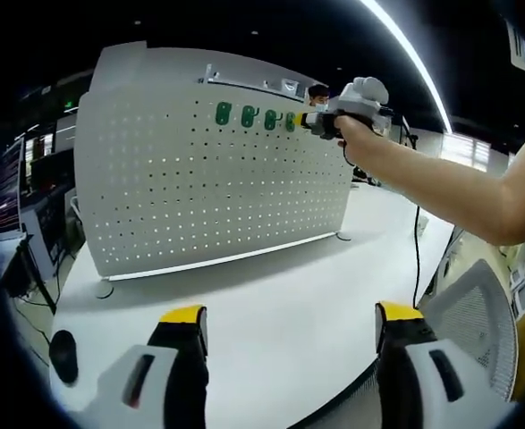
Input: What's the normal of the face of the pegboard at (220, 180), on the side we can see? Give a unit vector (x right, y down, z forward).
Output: (0.47, 0.35, -0.81)
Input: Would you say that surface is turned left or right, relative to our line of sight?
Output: Right.
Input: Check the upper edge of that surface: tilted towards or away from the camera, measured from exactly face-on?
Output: Towards.
